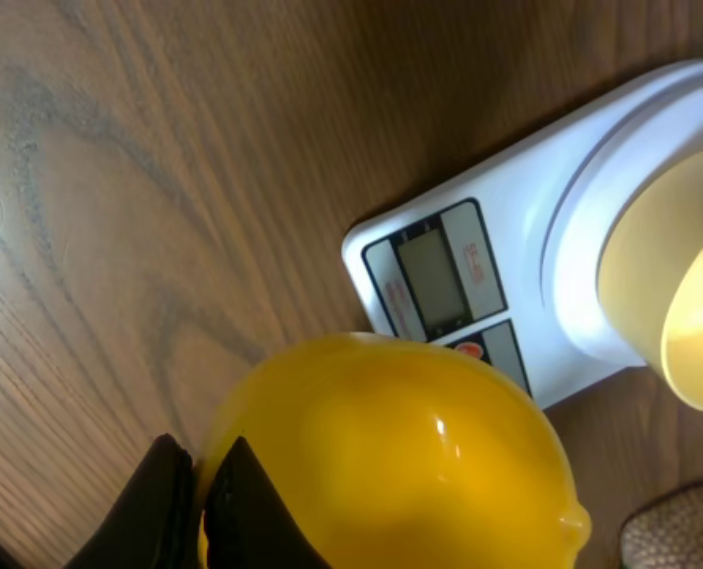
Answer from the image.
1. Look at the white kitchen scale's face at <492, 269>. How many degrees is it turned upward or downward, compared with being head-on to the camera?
29 degrees down.
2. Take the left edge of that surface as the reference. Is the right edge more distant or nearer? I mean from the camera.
More distant.
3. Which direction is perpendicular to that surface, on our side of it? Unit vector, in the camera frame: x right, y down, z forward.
x=0.29, y=0.45, z=-0.84
